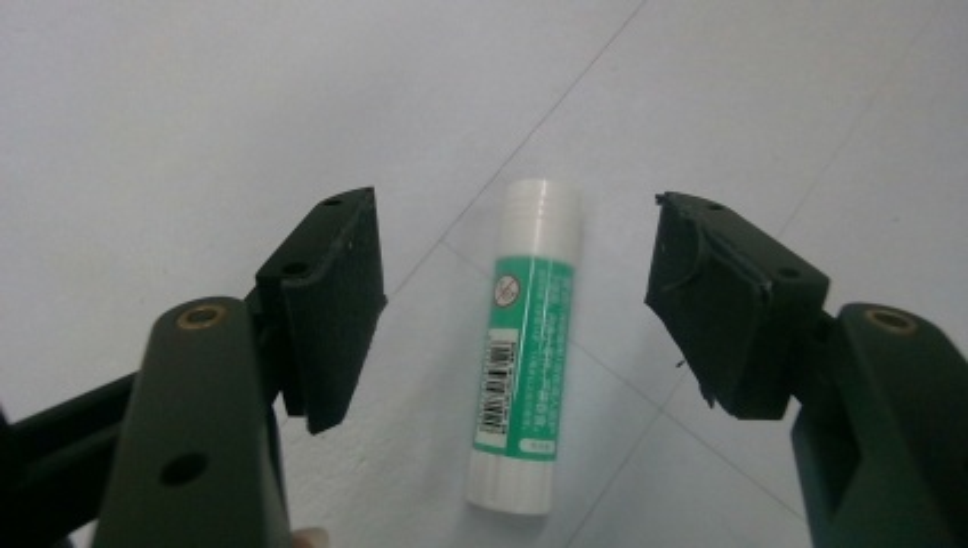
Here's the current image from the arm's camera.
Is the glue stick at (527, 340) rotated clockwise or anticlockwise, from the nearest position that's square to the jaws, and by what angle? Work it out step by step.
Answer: Ends: upper (544, 180); lower (509, 512)
Axis, lower to upper (right, down, forward): [0.13, -0.96, 0.23]
Fingers: [0.00, -0.30, 0.95]
Result: 8° clockwise.
